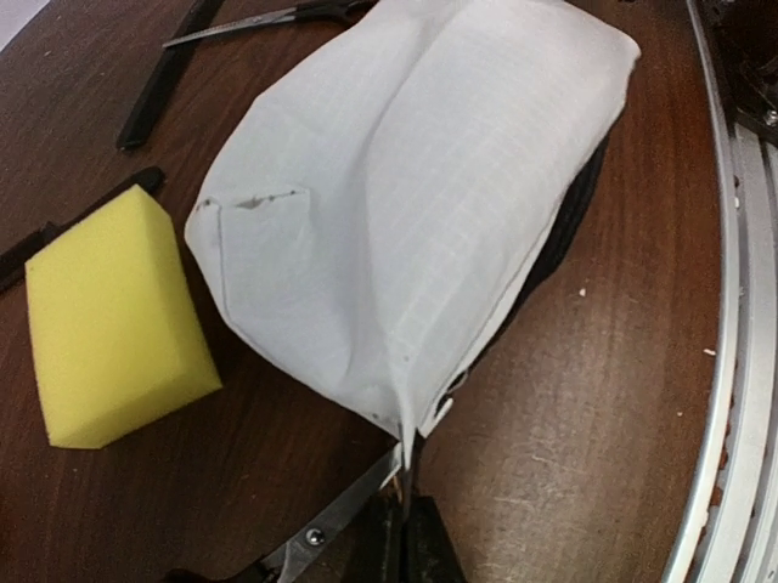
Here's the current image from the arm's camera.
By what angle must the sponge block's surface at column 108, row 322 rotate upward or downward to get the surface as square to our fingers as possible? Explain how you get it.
Normal (right, down, forward): x=-0.02, y=-0.34, z=-0.94
Fingers: x=0.04, y=-0.38, z=0.92
Result: turn it down by 42°

